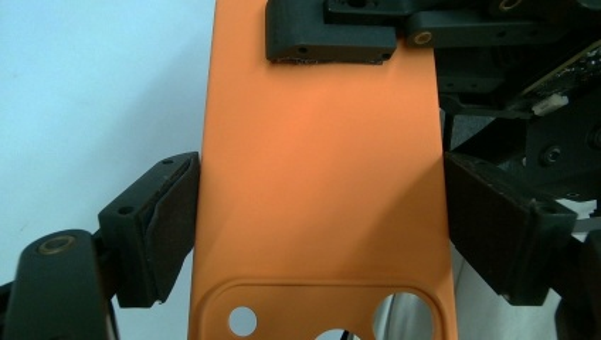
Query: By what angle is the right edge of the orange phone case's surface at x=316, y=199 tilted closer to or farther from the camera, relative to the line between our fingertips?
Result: 1 degree farther
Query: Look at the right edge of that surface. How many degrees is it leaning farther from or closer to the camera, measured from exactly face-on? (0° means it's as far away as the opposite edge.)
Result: 4 degrees farther
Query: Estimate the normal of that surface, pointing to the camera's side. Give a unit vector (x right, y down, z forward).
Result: x=0.01, y=-0.11, z=-0.99
